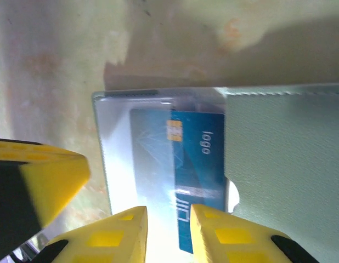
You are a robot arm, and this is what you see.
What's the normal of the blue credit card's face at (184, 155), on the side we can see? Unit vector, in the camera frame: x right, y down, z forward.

[-0.41, 0.26, -0.88]

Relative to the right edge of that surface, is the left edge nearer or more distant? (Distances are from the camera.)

More distant

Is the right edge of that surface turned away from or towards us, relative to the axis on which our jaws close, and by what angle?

Towards by 25 degrees

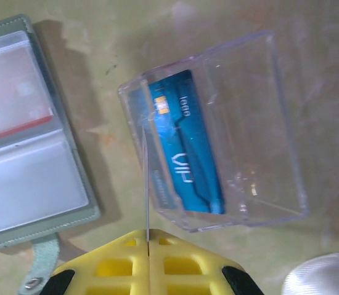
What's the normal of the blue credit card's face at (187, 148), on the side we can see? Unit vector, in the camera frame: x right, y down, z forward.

[-0.57, 0.31, -0.76]

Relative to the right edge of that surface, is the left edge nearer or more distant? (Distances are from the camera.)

More distant

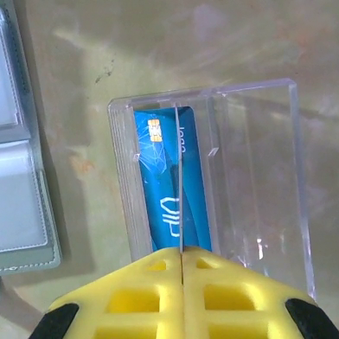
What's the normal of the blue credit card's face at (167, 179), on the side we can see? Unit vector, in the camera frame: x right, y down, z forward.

[-0.67, 0.27, -0.70]

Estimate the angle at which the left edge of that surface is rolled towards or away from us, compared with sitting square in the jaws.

Away by 40 degrees

